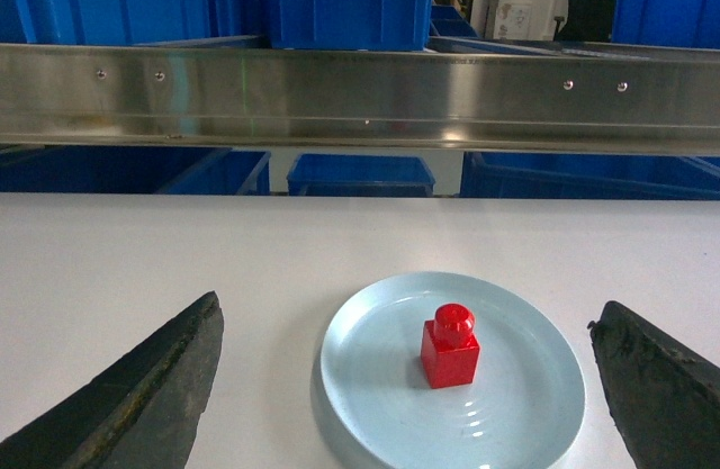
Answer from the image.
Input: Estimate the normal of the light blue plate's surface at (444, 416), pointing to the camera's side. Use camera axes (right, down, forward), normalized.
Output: x=0.00, y=-0.84, z=-0.55
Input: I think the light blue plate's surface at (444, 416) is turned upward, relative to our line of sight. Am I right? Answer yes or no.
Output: yes
